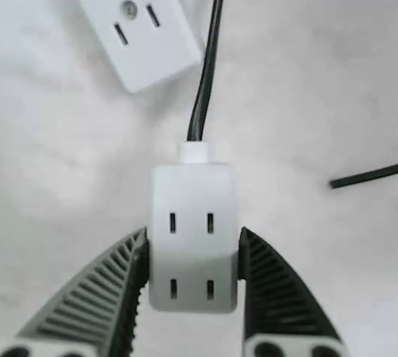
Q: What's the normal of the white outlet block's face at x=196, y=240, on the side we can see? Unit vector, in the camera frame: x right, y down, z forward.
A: (-0.08, 0.00, -1.00)
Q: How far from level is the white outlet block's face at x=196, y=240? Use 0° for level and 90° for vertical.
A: 26 deg
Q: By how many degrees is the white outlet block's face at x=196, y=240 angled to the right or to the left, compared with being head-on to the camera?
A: Left by 5 deg
